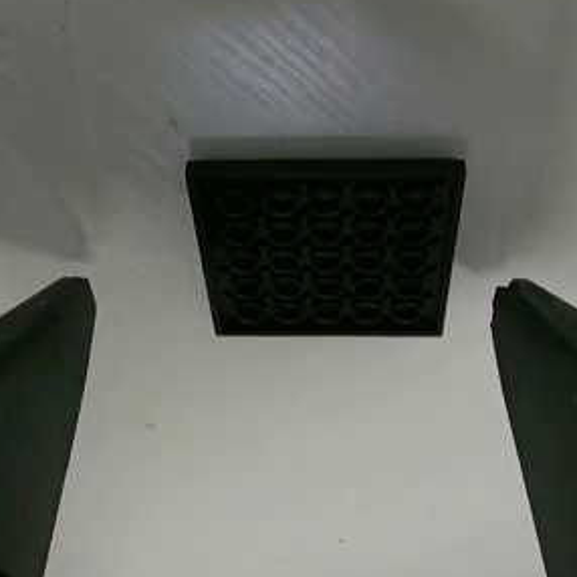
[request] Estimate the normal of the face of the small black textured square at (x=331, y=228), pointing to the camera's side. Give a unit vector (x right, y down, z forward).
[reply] (-0.04, 0.79, -0.61)
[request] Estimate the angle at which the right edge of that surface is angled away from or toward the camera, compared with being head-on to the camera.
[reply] 0°
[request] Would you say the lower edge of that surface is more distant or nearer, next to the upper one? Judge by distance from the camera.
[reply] more distant
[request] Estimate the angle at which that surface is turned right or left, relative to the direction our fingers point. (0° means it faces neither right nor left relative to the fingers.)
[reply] left by 2°
